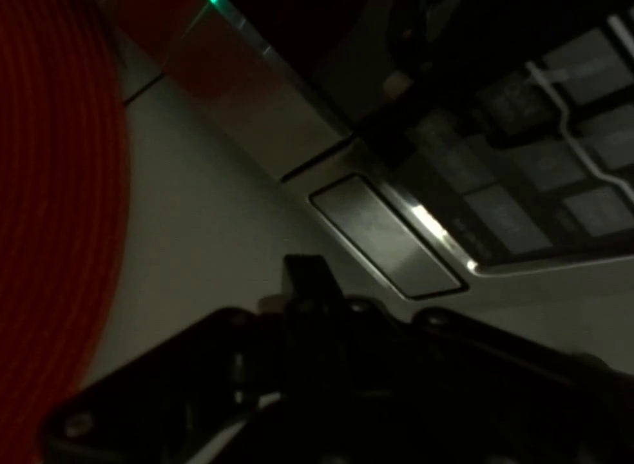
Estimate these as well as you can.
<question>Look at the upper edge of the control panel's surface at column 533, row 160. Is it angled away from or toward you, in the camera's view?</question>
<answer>toward</answer>
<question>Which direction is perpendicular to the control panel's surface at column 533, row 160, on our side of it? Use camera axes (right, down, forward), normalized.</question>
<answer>(-0.37, 0.68, -0.63)</answer>
